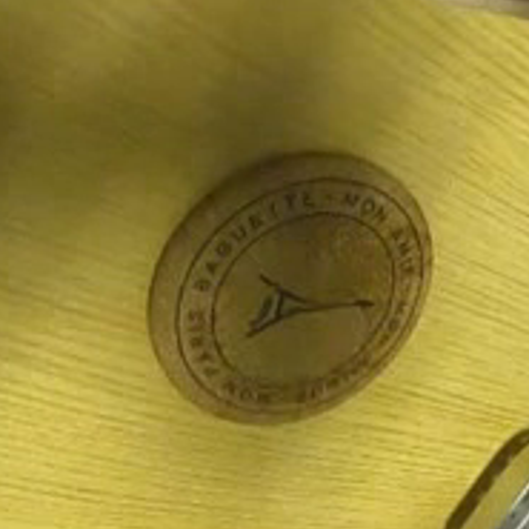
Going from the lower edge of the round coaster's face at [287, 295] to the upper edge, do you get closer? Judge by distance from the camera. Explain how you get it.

Normal (right, down, forward): (0.42, 0.43, -0.80)
Result: Yes

